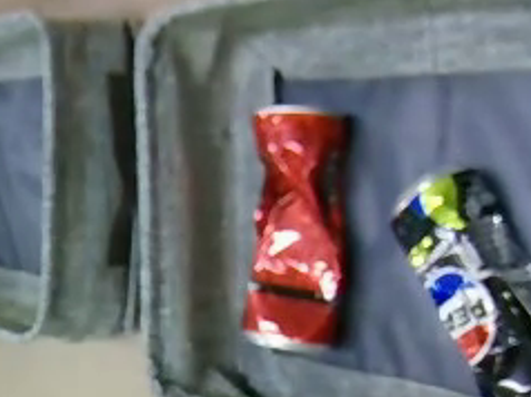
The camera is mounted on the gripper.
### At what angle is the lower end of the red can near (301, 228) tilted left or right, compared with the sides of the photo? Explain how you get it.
Ends: lower (291, 350); upper (305, 107)
Result: left by 3 degrees

